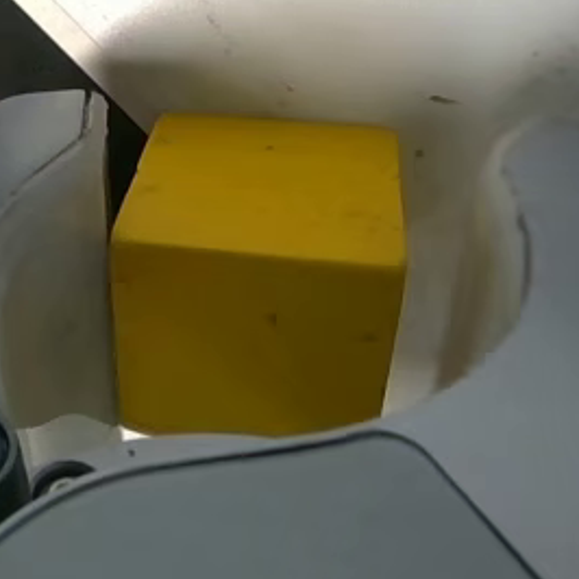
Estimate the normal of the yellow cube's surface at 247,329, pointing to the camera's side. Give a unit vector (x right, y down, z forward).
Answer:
(-0.05, 0.54, -0.84)
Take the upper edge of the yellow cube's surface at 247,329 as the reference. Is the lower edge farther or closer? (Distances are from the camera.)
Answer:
farther
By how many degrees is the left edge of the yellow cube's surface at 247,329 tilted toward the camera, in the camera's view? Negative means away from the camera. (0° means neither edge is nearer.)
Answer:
-7
